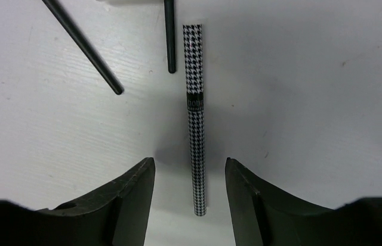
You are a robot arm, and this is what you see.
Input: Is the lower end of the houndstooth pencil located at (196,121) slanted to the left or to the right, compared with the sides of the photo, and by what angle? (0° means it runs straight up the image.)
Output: to the right by 2°
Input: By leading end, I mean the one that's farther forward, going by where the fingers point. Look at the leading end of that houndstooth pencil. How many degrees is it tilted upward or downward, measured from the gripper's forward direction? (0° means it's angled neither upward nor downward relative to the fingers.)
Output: upward by 70°
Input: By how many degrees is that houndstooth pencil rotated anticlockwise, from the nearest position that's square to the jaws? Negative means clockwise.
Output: 2
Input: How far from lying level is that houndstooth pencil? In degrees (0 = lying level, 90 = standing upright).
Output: 1°
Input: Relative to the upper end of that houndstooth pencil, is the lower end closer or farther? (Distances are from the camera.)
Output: farther
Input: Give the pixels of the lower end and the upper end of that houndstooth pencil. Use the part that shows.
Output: (199,215) and (192,24)
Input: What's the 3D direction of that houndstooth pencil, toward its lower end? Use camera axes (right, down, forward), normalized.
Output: [0.04, 0.89, 0.45]
